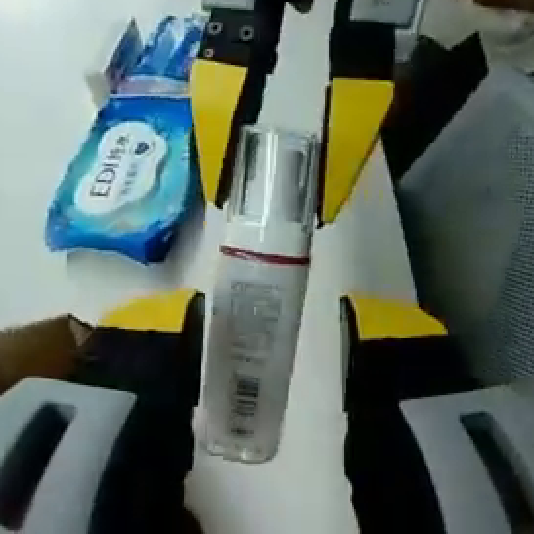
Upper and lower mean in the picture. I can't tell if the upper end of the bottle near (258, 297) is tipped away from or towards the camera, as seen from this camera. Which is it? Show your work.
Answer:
Ends: upper (279, 129); lower (237, 460)
Axis, lower to upper (right, down, forward): (0.12, -0.94, -0.31)
Result: towards the camera
